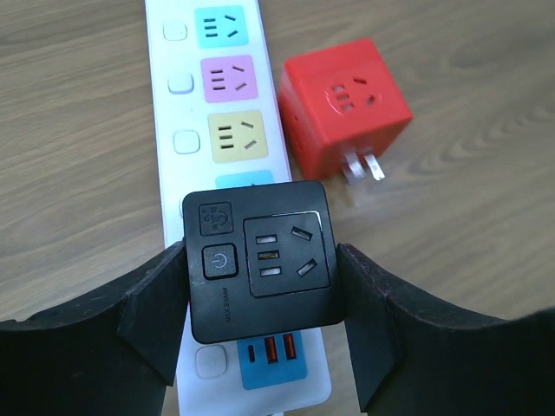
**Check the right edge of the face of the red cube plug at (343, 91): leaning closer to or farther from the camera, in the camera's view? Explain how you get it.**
Normal (right, down, forward): x=0.10, y=-0.28, z=-0.95
Result: farther

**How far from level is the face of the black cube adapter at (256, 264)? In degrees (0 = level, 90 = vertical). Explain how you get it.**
Normal (right, down, forward): x=0.09, y=-0.30, z=-0.95
Up: x=0.09, y=-0.29, z=-0.95
Result: 1 degree

